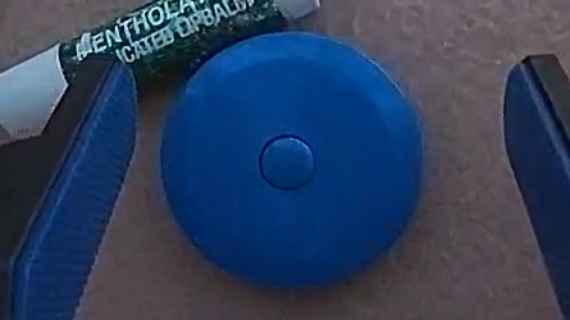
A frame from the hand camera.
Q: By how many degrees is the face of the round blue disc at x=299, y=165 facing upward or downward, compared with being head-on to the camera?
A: 4 degrees down
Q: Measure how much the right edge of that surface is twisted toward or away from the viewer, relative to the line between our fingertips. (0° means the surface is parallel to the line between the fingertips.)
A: 7 degrees toward
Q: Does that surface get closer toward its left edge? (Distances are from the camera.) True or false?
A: false
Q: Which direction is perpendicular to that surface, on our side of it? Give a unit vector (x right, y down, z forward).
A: x=-0.16, y=0.05, z=-0.99
